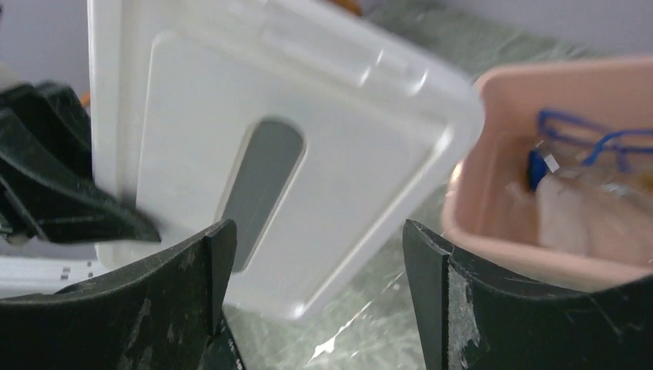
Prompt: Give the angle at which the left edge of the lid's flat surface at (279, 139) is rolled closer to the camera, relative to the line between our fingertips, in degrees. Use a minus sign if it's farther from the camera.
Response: -2

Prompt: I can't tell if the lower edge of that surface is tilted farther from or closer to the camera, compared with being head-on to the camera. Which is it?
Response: Farther from the camera

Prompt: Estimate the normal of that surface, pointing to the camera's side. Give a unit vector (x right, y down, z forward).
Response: (-0.06, 0.65, -0.76)

